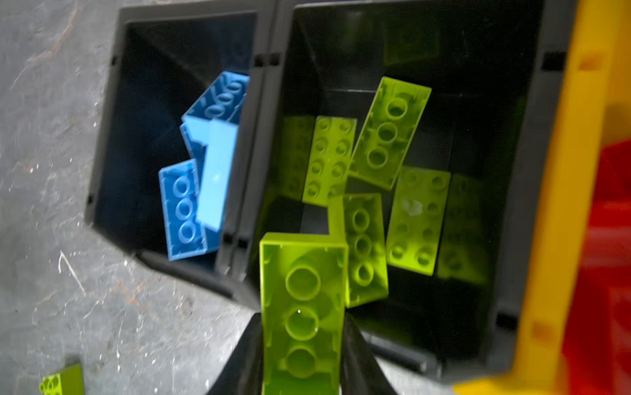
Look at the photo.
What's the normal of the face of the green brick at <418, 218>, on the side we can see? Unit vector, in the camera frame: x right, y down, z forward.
[-0.23, -0.04, -0.97]

